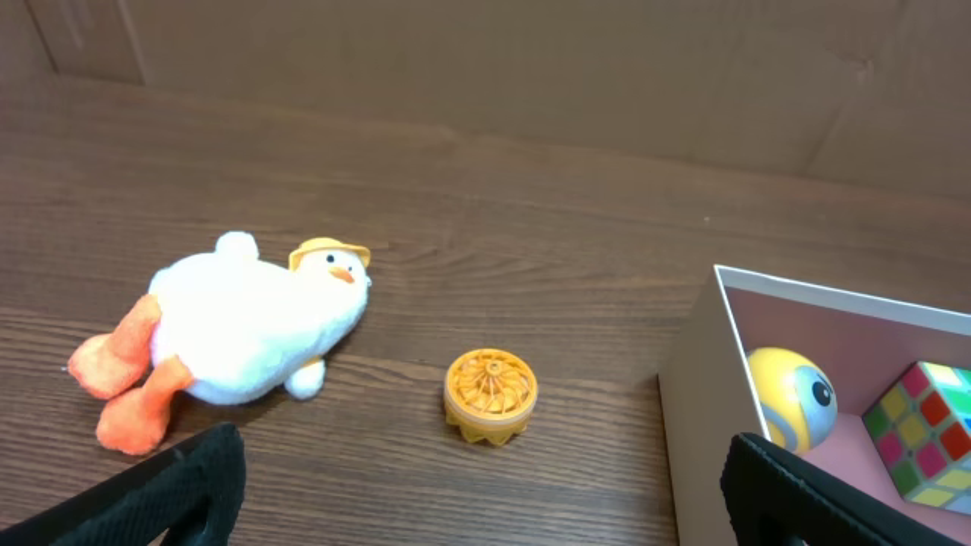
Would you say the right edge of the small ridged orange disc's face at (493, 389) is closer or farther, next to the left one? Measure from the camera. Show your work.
Normal (right, down, forward): x=0.12, y=-0.79, z=-0.60
Result: Farther
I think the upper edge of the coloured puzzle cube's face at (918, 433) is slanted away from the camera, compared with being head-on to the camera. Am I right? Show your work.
Normal (right, down, forward): x=-0.98, y=-0.18, z=0.07
Result: Yes
